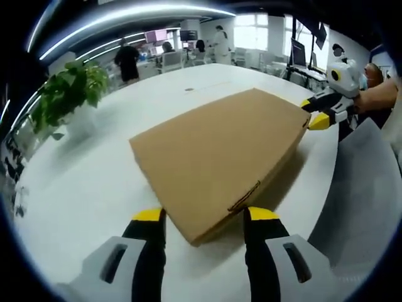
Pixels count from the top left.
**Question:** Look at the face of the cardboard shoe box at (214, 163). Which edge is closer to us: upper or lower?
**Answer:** The lower edge

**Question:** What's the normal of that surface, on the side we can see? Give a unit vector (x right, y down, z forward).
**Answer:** x=-0.08, y=-0.70, z=-0.71

